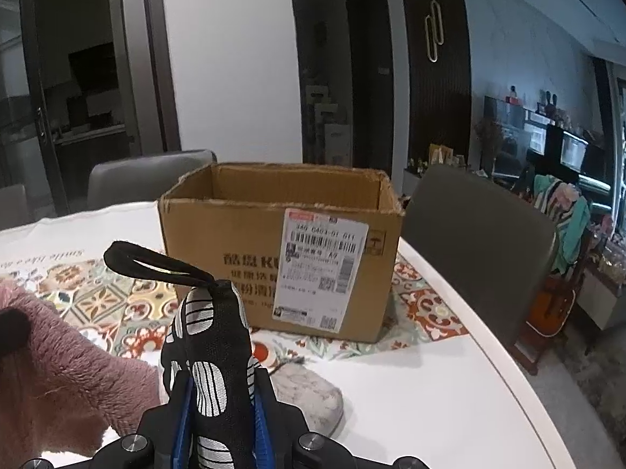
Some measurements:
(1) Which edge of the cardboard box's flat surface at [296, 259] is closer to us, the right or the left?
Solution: Right.
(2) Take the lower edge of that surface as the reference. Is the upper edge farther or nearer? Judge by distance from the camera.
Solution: Nearer.
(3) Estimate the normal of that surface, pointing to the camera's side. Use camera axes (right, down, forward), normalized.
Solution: x=-0.10, y=0.44, z=-0.89
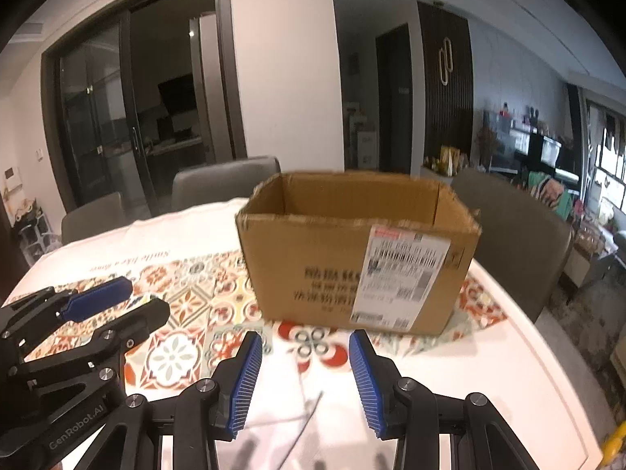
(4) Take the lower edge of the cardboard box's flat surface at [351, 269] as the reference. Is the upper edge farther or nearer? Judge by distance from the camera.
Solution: Nearer.
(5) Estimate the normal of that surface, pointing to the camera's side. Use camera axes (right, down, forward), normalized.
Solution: x=-0.20, y=0.51, z=-0.83
